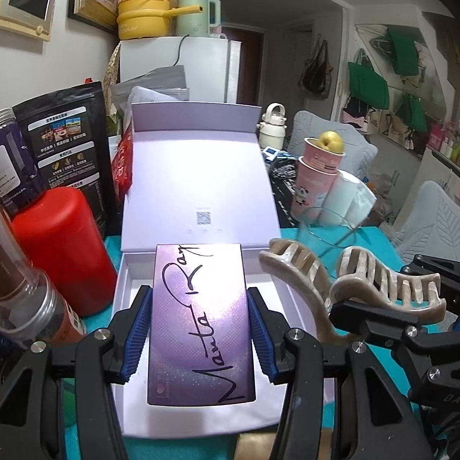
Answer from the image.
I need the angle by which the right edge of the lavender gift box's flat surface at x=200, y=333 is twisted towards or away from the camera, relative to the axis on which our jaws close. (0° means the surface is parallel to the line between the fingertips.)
1 degree away.
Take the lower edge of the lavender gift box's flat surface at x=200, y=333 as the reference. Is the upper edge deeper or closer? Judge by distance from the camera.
Deeper.
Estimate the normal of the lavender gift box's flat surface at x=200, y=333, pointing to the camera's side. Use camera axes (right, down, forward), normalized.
[0.16, -0.59, -0.80]
